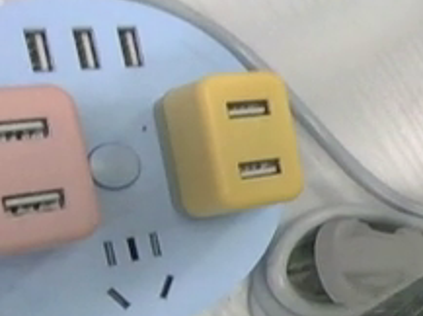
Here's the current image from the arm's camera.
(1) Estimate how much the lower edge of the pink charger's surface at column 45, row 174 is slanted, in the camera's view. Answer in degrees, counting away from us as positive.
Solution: -4
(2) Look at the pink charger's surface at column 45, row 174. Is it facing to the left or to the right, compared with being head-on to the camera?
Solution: To the right
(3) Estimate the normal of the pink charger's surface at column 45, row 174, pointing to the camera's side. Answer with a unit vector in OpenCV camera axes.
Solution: [0.29, -0.09, -0.95]
